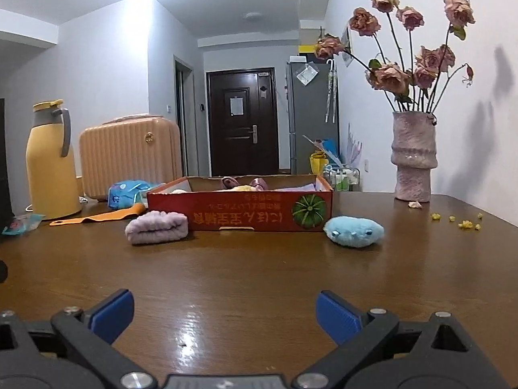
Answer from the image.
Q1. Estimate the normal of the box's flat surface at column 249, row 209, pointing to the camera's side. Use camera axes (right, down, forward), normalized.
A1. (-0.09, 0.23, -0.97)

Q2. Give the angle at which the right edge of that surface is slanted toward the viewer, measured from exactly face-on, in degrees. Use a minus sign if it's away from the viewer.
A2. 7

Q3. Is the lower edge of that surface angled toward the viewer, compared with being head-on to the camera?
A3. no

